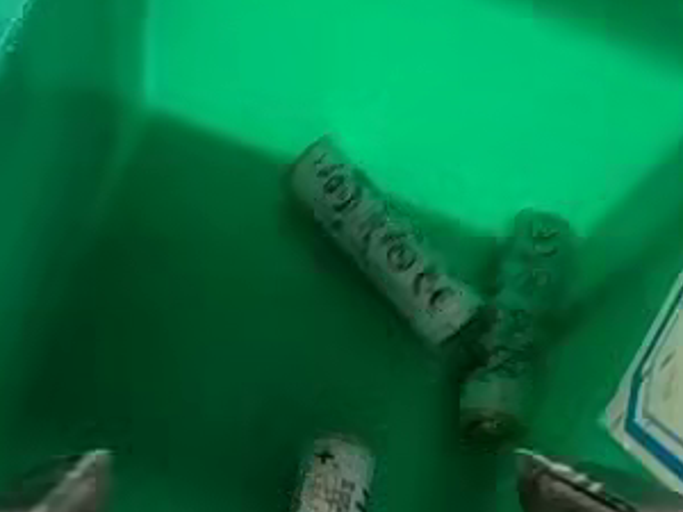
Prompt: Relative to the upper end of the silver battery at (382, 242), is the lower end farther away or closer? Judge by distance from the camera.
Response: Closer.

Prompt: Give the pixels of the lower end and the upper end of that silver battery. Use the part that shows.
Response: (460, 332) and (303, 153)

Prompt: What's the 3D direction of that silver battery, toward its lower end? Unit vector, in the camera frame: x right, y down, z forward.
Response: [0.64, 0.74, -0.21]

